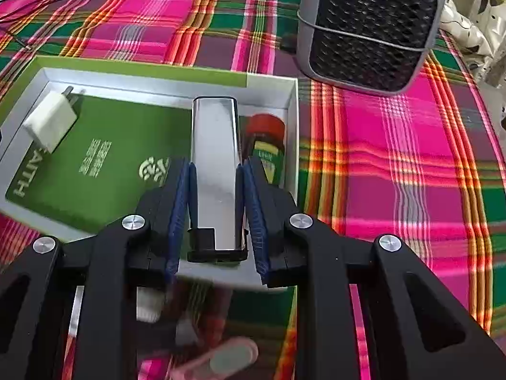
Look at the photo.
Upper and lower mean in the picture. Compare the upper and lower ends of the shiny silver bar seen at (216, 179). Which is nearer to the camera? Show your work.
Ends: lower (217, 261); upper (214, 96)
Axis, upper to lower (right, down, forward): (0.07, 0.96, -0.28)
Result: the lower end
